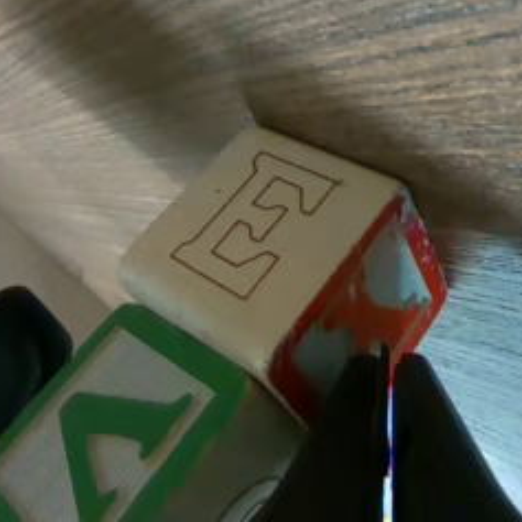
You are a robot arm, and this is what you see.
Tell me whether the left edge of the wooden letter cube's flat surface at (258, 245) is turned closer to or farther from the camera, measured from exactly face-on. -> Farther
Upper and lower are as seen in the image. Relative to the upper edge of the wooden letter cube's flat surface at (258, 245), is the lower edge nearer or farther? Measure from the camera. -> Nearer
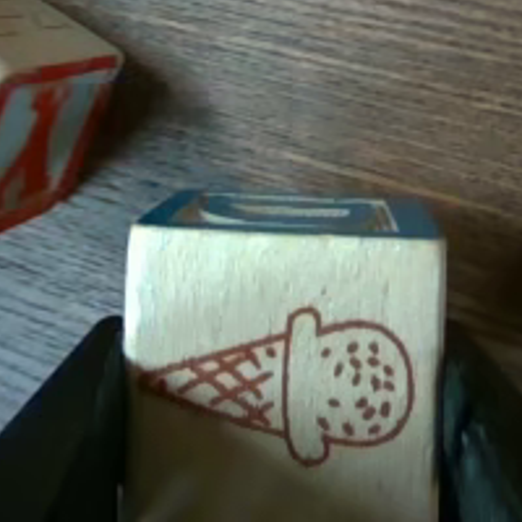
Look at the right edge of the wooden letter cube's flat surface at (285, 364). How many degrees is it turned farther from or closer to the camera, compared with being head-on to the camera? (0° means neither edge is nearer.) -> Closer by 5°
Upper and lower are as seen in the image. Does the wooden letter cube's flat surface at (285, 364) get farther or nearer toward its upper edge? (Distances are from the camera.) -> Nearer
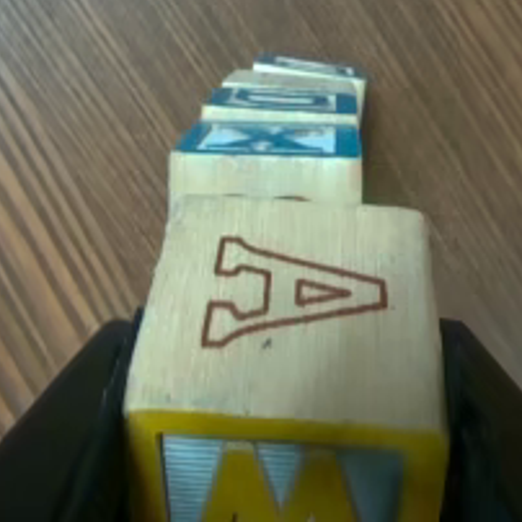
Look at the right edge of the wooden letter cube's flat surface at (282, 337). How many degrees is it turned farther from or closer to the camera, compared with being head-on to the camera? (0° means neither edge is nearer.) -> 0°
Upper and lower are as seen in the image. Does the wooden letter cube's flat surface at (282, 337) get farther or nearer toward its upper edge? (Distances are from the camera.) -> Farther
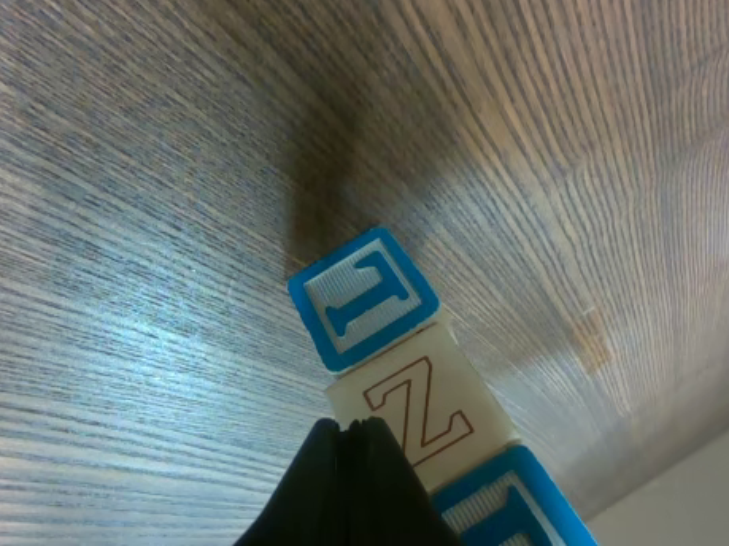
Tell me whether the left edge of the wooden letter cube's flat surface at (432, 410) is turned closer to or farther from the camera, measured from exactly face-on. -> Farther
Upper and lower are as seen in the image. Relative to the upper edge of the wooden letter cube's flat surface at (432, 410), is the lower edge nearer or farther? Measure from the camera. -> Nearer
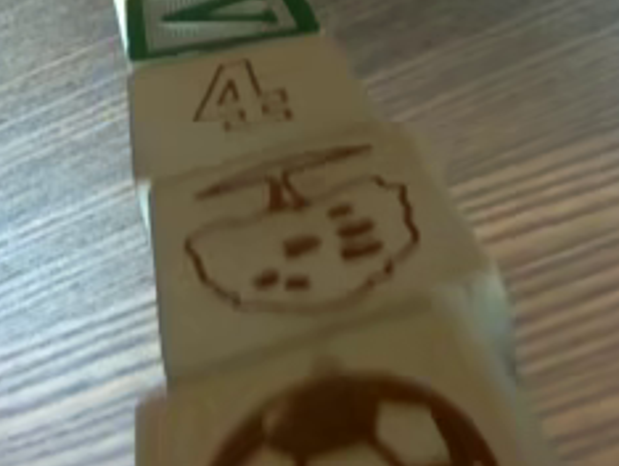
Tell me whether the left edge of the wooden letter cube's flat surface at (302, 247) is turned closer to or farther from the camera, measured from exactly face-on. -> Farther
